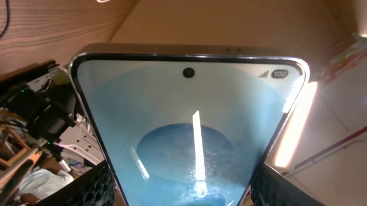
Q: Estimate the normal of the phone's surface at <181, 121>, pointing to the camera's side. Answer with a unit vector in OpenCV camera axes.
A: x=0.00, y=0.56, z=-0.83
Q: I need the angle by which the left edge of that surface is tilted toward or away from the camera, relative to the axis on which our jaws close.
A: 0°.
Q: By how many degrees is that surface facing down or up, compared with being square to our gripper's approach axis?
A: 8° down.
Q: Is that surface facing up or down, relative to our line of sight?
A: Down.
